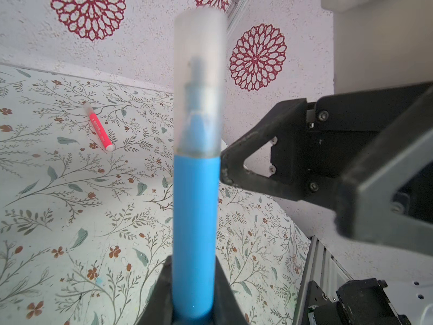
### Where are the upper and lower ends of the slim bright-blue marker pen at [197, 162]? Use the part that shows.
[198, 7] and [195, 320]

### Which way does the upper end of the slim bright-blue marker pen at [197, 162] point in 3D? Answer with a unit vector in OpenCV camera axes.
[0.03, -0.98, -0.17]

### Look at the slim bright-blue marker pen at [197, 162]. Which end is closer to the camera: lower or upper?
the upper end

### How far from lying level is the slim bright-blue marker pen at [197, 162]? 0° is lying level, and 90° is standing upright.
48°

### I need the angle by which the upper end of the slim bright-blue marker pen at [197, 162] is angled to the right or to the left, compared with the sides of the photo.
1° to the right

